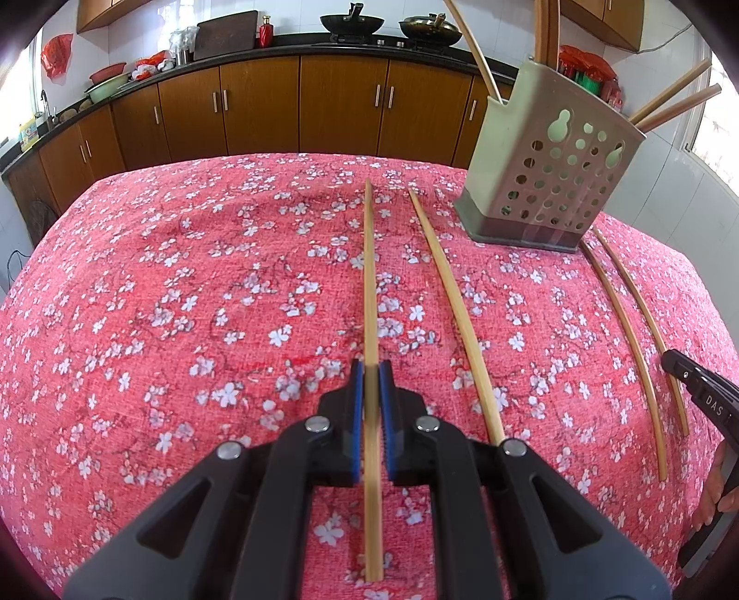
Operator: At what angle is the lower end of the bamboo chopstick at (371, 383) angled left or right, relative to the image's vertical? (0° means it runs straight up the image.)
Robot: 1 degree right.
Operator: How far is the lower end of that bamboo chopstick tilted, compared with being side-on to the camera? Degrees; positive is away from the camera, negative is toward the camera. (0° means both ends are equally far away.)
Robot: -38
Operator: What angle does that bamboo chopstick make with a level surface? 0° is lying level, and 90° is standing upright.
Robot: 0 degrees.
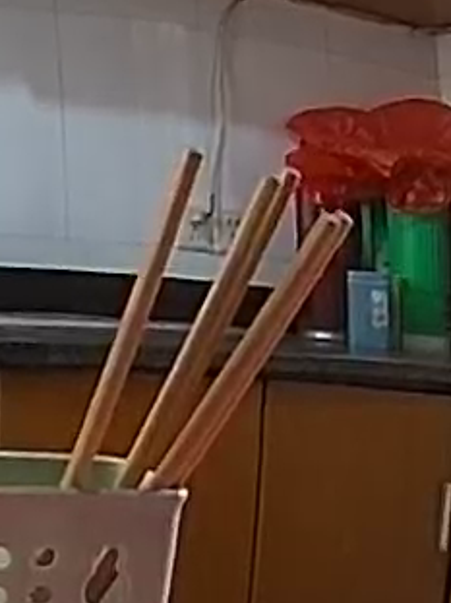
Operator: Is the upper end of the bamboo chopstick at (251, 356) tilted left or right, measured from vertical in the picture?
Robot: Right.
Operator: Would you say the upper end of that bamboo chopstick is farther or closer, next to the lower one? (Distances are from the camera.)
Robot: Closer.
